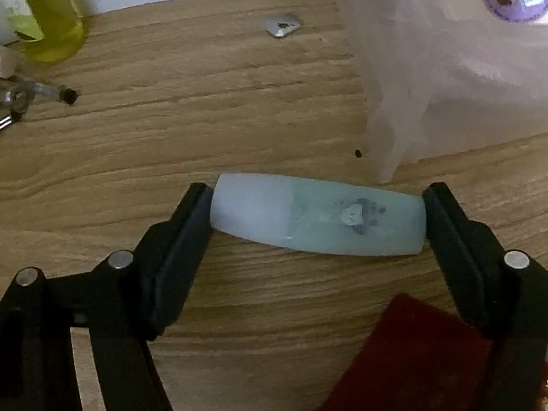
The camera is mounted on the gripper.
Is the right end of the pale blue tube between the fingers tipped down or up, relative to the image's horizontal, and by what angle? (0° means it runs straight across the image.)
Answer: 6° down
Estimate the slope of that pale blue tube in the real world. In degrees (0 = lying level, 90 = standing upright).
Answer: 2°
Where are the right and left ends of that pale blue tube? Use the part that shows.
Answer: column 426, row 226 and column 211, row 202
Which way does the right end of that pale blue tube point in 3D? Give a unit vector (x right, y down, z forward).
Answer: x=0.99, y=0.13, z=-0.11
